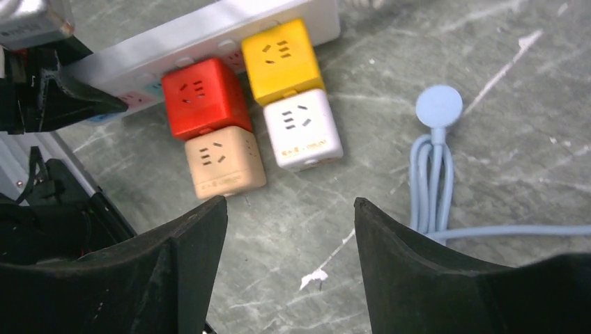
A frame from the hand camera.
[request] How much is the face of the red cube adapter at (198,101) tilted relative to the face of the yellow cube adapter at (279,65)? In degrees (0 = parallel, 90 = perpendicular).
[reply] 1 degree
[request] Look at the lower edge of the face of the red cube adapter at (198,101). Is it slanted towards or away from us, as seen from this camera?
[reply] Towards
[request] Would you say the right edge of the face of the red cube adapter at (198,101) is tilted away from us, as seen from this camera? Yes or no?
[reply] No
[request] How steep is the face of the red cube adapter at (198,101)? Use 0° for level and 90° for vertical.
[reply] 2 degrees
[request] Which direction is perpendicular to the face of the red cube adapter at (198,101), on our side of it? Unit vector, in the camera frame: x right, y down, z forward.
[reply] (-0.24, -0.09, -0.97)
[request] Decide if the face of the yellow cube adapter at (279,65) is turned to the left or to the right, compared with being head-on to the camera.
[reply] Left
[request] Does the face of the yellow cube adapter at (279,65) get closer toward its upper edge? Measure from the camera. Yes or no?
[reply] No
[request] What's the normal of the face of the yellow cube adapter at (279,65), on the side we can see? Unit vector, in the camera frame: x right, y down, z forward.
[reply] (-0.25, -0.09, -0.96)
